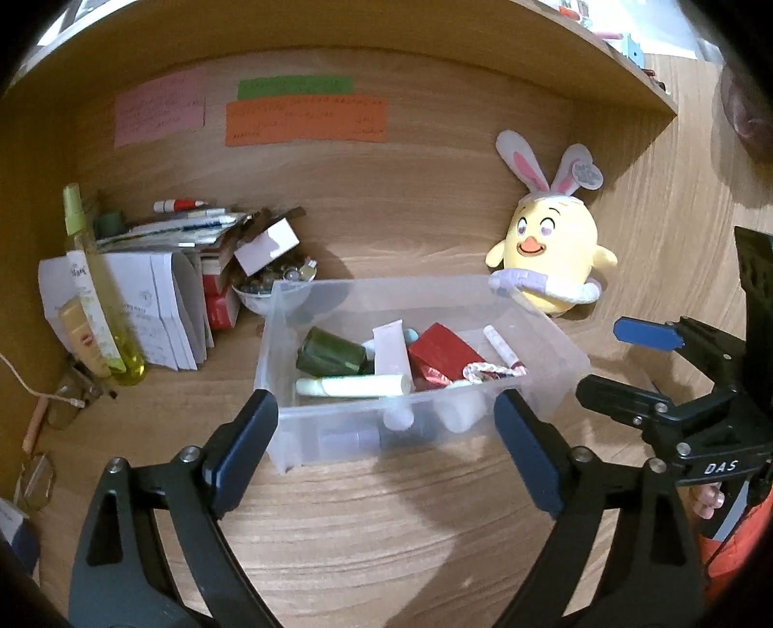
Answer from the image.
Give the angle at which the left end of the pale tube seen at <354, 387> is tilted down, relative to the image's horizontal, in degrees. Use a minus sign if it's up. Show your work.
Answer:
Ends: left <295, 388>; right <412, 384>
Result: 2
